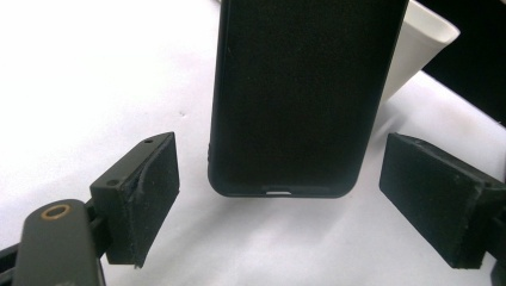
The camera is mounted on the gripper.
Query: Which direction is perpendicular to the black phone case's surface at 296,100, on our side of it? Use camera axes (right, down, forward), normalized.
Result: [0.13, 0.30, -0.95]
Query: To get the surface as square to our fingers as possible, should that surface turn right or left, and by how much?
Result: turn it 8° left
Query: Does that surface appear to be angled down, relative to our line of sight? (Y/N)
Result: Y
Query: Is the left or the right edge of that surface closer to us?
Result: left
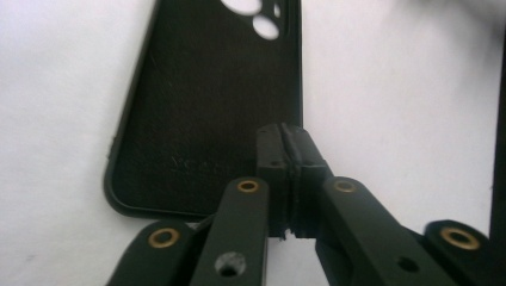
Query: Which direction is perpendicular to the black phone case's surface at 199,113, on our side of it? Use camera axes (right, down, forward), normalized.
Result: [0.35, -0.35, -0.87]
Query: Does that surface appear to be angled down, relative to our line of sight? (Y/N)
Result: N
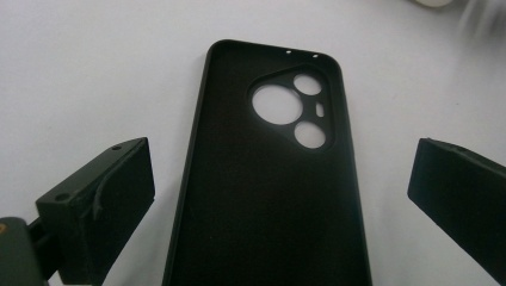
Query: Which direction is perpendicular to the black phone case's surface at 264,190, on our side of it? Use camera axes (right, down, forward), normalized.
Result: [0.15, -0.48, -0.86]
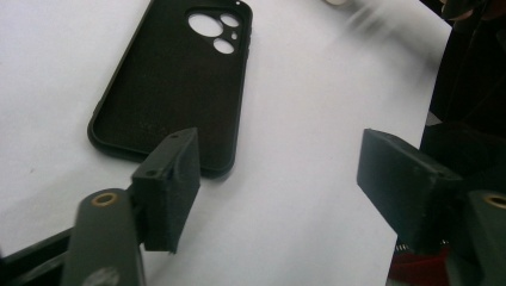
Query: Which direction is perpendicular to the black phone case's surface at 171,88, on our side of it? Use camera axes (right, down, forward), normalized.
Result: [0.36, -0.48, -0.80]
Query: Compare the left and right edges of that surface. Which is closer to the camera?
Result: left
